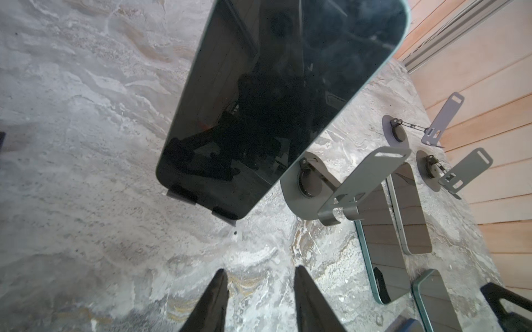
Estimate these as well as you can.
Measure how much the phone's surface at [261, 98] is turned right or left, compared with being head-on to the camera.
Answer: 6° left
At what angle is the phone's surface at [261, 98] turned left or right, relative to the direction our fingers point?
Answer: 6° left
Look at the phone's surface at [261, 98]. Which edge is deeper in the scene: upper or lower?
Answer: Lower
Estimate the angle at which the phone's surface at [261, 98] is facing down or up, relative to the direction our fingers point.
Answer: 10° down
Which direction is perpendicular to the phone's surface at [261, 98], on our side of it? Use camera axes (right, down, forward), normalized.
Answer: [-0.08, 0.57, -0.82]
